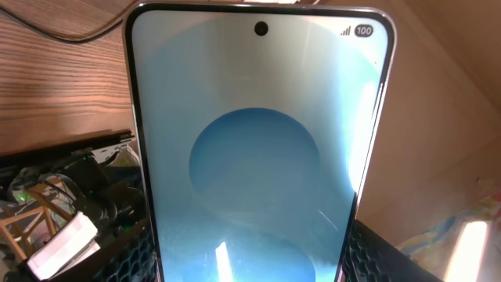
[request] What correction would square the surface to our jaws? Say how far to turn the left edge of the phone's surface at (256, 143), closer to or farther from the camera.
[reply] 0 deg
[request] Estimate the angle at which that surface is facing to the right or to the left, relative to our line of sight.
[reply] 2 deg to the right
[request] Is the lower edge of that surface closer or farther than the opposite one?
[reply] Farther
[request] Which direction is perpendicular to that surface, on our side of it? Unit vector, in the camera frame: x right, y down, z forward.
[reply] x=0.01, y=0.32, z=-0.95
